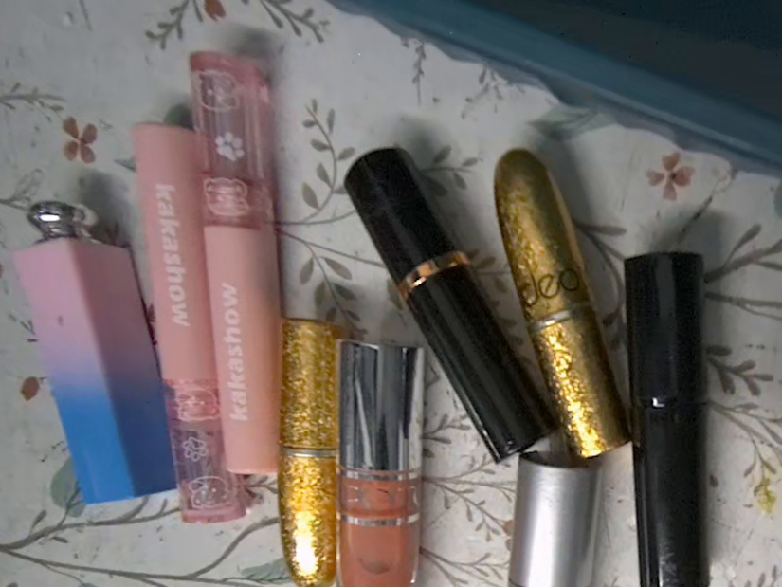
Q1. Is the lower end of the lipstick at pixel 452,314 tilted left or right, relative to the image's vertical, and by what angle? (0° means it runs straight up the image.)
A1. 29 deg right.

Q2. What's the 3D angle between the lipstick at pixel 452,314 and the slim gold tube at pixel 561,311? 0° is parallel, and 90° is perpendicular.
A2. 12 deg.

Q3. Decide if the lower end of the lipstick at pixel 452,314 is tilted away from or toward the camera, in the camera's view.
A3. Toward.

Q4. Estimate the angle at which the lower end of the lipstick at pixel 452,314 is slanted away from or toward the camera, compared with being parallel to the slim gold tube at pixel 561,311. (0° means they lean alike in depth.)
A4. 5 deg toward.

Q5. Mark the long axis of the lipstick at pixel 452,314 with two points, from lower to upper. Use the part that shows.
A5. 527,448 and 364,155

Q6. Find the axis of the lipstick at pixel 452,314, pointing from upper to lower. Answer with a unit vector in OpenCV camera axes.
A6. x=0.45, y=0.83, z=-0.34

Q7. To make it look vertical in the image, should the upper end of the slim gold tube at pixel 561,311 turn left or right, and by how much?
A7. Turn it 17 deg right.

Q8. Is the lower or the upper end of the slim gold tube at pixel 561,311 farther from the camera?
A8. Upper.

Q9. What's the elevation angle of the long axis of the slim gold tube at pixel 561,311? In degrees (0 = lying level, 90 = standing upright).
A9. 1 deg.

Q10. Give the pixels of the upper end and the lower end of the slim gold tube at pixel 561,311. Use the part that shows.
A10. 511,150 and 605,452

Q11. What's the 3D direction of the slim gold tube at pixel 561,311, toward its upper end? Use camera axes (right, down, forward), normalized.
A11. x=-0.28, y=-0.93, z=0.25

